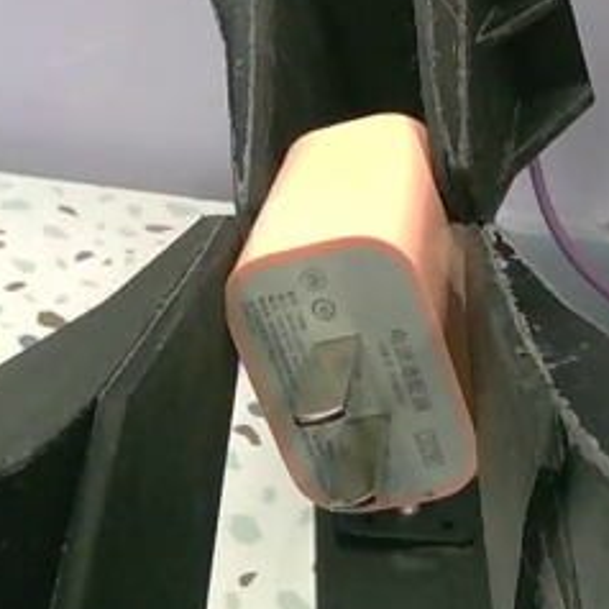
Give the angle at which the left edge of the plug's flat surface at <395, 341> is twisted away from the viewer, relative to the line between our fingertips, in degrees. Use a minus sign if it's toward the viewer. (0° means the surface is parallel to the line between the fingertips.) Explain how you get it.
Normal (right, down, forward): (-0.13, 0.46, -0.88)
Line between the fingertips: (1.00, 0.01, -0.08)
Result: 3
